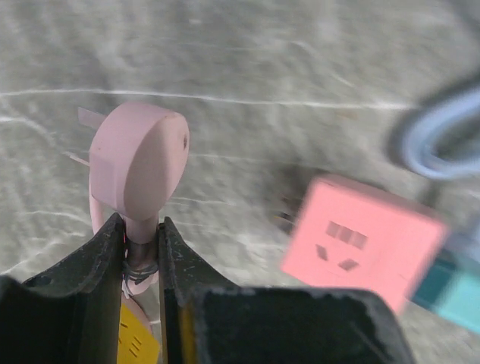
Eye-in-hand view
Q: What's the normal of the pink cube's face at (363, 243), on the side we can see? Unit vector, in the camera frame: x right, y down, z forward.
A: [-0.35, 0.02, -0.94]
